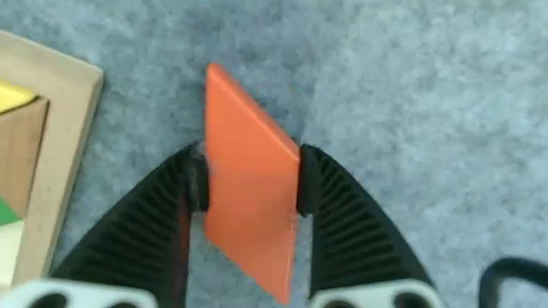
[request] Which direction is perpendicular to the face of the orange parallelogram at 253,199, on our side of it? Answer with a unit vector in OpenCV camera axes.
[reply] (-0.27, 0.57, -0.78)
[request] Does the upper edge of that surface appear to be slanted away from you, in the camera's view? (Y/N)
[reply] N
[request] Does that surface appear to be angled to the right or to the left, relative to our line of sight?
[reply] left
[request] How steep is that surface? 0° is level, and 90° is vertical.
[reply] 13°
